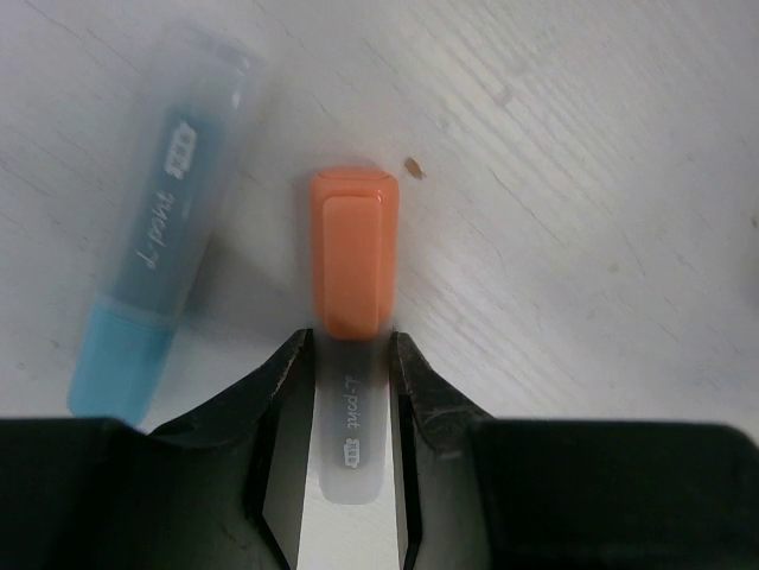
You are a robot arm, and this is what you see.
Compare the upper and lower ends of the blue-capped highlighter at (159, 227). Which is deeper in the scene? the lower end
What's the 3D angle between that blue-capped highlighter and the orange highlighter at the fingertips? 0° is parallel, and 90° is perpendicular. 24°
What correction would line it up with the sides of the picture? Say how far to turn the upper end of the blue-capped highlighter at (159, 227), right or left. turn it left by 16°
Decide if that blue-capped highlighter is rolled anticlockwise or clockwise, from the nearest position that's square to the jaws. clockwise
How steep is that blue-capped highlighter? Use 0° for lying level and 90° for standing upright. 6°
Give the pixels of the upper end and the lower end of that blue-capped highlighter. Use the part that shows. (216, 34) and (104, 420)
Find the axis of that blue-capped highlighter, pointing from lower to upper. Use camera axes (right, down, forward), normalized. (0.40, -0.87, -0.28)
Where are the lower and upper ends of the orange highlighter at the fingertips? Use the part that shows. (352, 504) and (356, 168)
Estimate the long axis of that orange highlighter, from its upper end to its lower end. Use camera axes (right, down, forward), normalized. (-0.04, 0.89, 0.46)
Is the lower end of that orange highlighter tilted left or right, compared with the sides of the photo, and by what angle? left by 1°
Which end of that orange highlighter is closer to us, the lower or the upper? the upper end
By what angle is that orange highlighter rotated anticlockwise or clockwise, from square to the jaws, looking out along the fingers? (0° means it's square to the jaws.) clockwise by 2°
